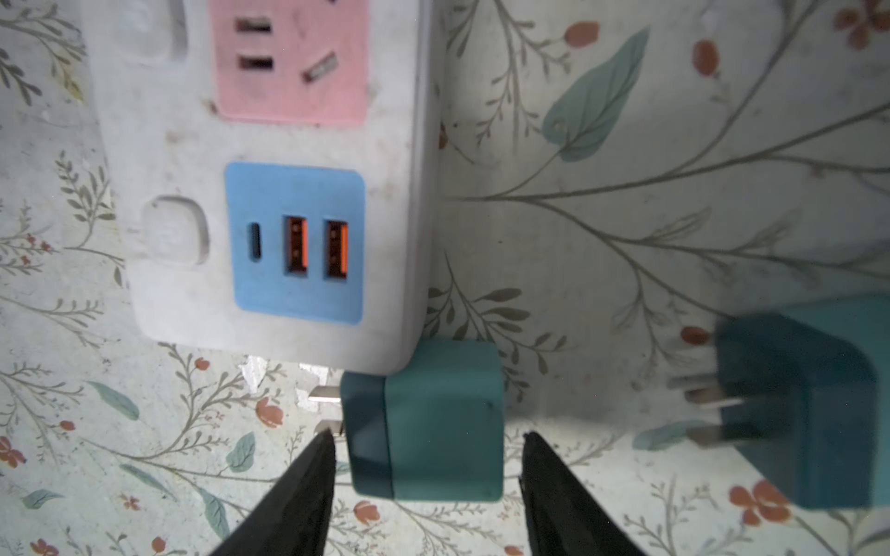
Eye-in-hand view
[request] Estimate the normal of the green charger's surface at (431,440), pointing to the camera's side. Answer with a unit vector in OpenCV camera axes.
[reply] [-0.06, 0.27, -0.96]
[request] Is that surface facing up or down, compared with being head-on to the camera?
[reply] Down
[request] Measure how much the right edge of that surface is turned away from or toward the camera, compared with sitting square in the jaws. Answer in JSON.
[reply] {"direction": "toward", "degrees": 7}
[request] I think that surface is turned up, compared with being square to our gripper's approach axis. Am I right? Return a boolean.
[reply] True
